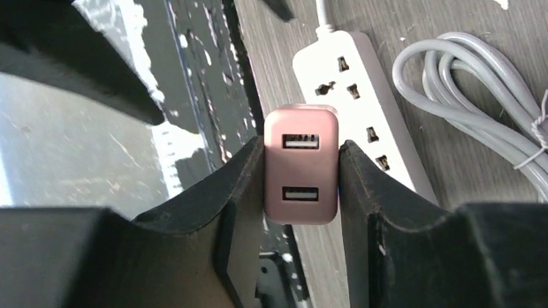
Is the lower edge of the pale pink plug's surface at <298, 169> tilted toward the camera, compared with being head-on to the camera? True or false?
false
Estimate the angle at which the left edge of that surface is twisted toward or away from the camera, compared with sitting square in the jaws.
away from the camera by 4 deg
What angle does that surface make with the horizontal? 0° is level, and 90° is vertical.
25 deg
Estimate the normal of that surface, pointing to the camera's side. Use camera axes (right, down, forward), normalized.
x=-0.15, y=0.18, z=-0.97
